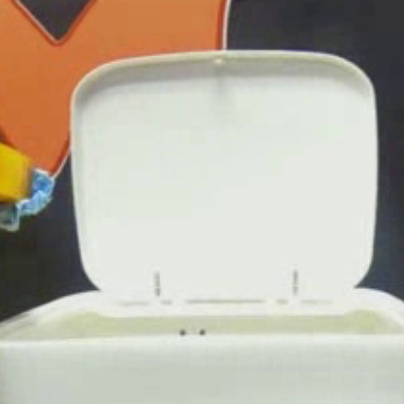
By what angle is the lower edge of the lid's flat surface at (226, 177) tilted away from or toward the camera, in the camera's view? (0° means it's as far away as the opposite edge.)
2 deg toward the camera

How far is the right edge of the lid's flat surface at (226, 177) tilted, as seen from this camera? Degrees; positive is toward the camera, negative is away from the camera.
5

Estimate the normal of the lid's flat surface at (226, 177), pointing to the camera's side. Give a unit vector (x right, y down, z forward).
[-0.12, 0.01, -0.99]

